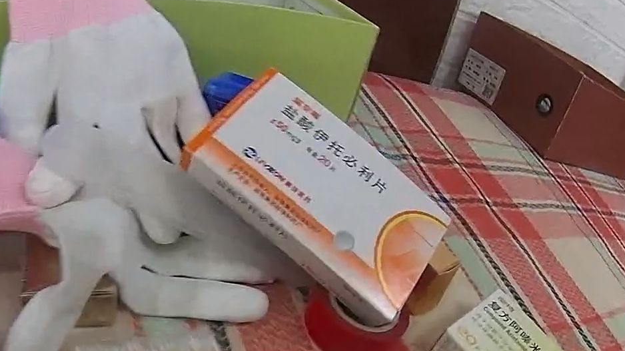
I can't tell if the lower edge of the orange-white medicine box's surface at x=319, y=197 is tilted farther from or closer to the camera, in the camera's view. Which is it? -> Closer to the camera.
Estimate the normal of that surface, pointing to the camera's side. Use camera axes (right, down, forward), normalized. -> [0.34, -0.43, -0.84]
